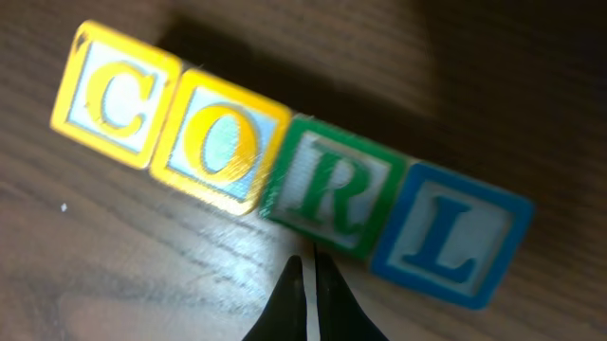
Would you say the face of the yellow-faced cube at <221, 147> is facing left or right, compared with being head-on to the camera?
left
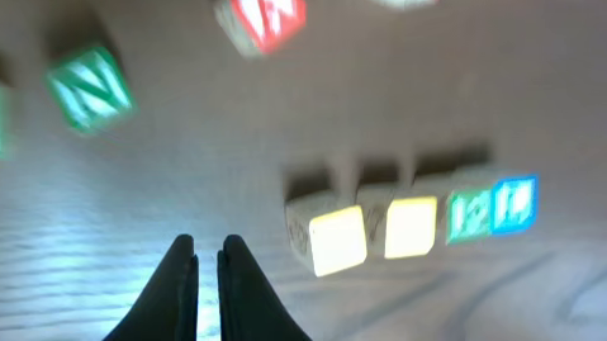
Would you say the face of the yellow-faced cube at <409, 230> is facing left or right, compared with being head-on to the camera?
right
